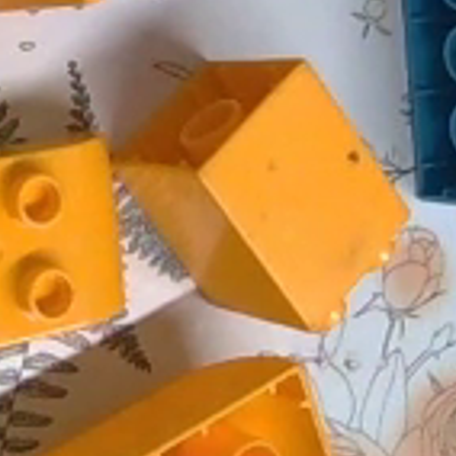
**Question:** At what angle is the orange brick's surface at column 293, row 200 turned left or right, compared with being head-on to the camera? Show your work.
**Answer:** Normal (right, down, forward): [0.57, 0.09, -0.82]
Result: 37 deg right

